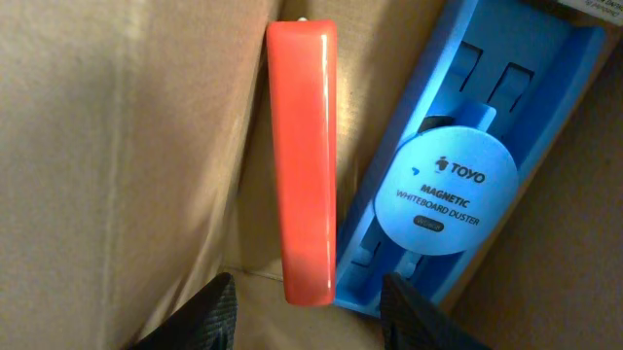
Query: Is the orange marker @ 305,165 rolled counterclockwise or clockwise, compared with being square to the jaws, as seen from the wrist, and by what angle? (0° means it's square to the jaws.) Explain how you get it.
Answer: Ends: upper 298,21; lower 311,305
Axis, lower to upper (right, down, forward): [-0.03, -0.95, -0.31]
Fingers: [0.00, -0.44, 0.90]
Result: 3° CCW
